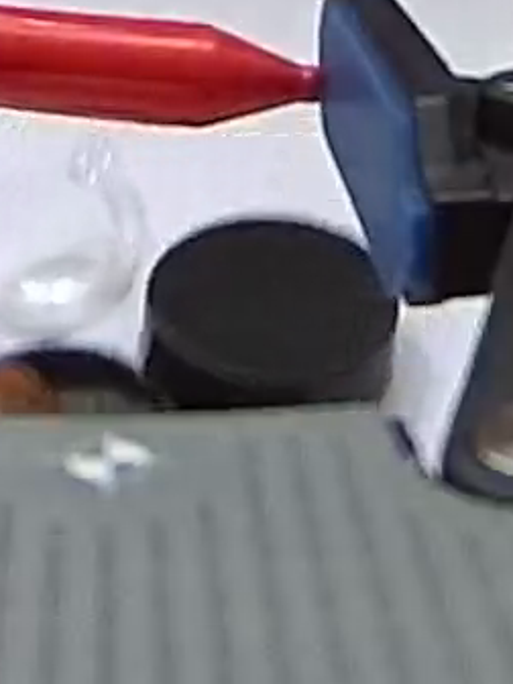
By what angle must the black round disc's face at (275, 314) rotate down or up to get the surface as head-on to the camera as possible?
turn it 43° down
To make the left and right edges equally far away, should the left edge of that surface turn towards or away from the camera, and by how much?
turn it 2° away from the camera
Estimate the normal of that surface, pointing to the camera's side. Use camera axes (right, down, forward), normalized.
(0.02, -0.67, -0.74)
